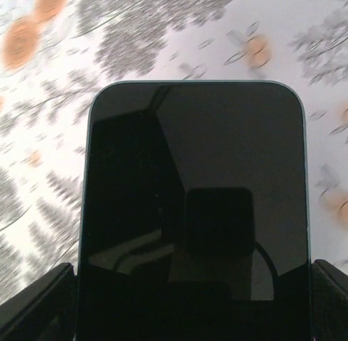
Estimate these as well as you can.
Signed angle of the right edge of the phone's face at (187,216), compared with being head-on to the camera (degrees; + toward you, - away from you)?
2
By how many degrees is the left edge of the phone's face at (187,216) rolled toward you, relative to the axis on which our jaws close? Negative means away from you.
1
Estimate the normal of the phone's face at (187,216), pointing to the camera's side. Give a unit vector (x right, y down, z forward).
(-0.07, -0.15, -0.99)
